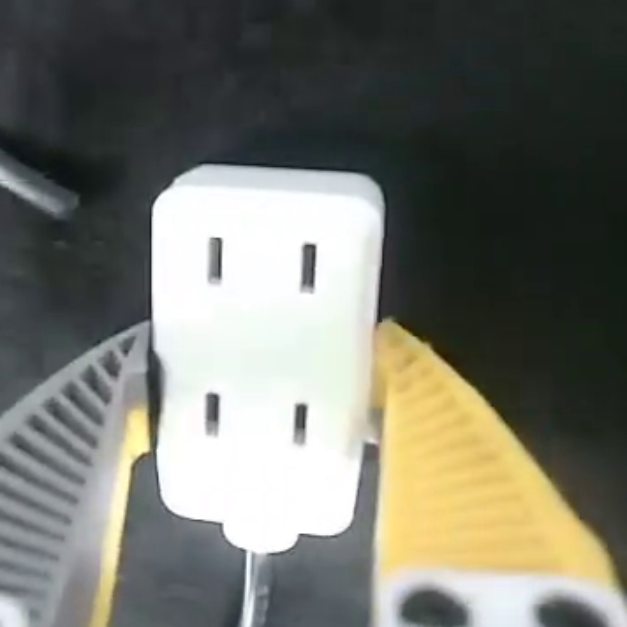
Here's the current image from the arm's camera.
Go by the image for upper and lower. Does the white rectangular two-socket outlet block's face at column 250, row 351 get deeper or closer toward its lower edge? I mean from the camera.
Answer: deeper
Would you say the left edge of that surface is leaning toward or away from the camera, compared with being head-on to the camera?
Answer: away
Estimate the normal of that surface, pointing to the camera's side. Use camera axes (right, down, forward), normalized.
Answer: [-0.11, 0.33, -0.94]
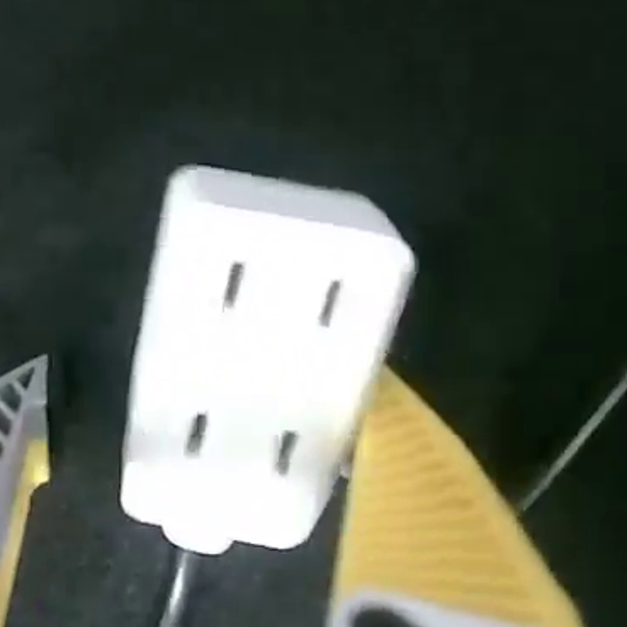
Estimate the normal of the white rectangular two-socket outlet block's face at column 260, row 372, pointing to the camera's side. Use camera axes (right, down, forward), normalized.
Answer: [0.13, 0.39, -0.91]
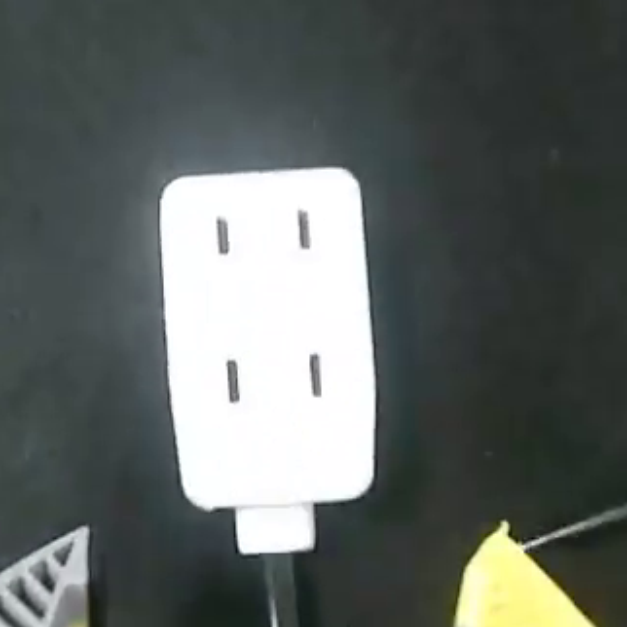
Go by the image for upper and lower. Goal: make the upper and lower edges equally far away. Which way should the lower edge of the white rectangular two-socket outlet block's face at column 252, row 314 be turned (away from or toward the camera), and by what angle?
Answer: turn it 7 deg away from the camera
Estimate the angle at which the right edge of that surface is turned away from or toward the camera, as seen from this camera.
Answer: 5 deg away
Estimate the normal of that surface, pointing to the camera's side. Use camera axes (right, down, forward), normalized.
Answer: [0.16, -0.13, -0.98]
